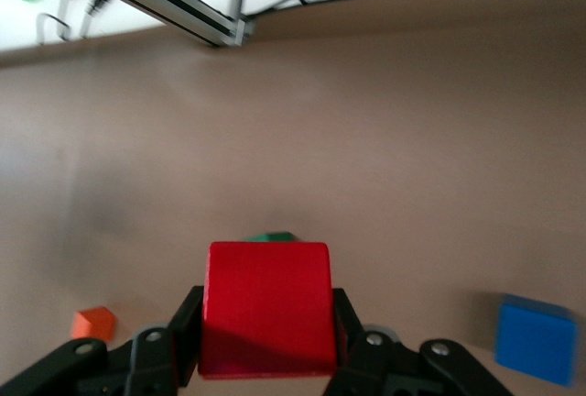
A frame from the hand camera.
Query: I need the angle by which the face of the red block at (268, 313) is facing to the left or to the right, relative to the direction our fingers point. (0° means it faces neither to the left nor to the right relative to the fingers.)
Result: Right by 4°.
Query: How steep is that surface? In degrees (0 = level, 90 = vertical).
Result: 41°.
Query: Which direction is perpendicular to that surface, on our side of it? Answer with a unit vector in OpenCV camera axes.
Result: (0.05, -0.40, -0.92)
